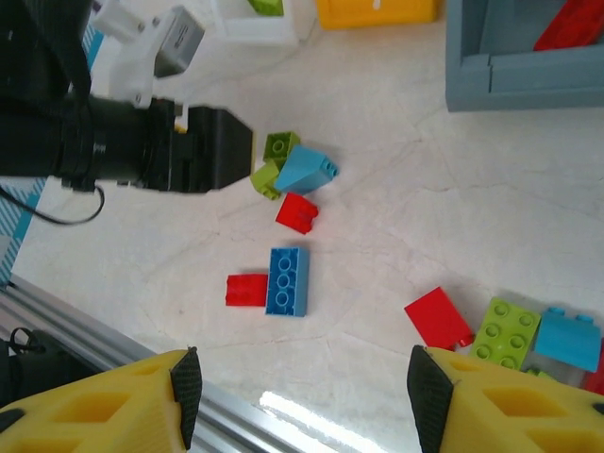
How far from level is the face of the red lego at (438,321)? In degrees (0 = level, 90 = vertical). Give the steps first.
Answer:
Normal (right, down, forward): x=-0.48, y=-0.24, z=-0.84
Up: x=-0.46, y=-0.26, z=-0.85
Result: 1 deg
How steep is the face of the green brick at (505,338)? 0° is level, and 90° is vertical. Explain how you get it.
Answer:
Normal (right, down, forward): x=-0.48, y=-0.24, z=-0.84
Up: x=-0.46, y=-0.26, z=-0.85
Result: 2 deg
